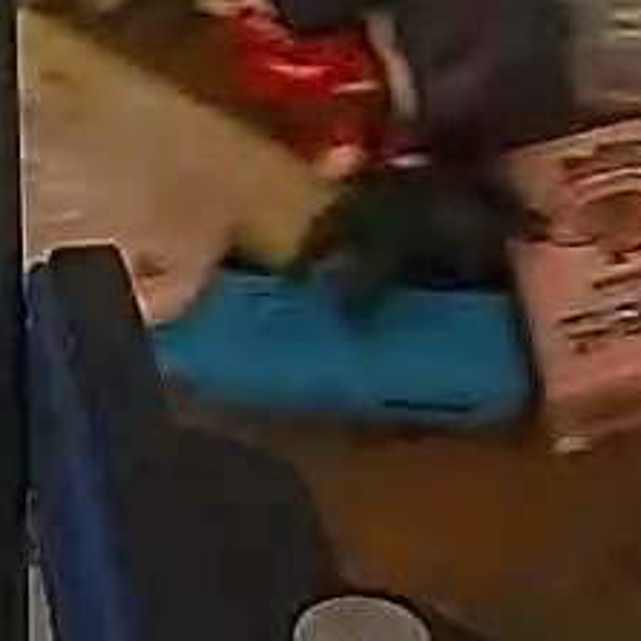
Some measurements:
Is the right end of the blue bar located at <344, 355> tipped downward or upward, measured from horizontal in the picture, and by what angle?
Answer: Downward by 4 degrees
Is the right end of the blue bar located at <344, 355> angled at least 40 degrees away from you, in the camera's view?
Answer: No
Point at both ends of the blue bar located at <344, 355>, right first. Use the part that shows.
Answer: <538, 367> and <149, 340>
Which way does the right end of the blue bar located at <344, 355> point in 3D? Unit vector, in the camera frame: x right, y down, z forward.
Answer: (0.93, 0.09, 0.35)
